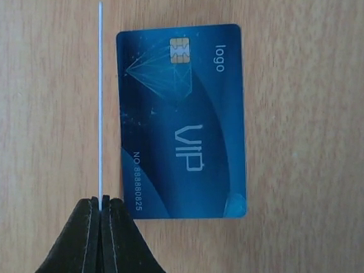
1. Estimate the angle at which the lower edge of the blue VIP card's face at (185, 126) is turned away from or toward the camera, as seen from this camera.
away by 8°
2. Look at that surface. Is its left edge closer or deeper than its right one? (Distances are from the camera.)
closer
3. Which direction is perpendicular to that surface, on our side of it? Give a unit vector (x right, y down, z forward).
x=0.14, y=0.16, z=-0.98
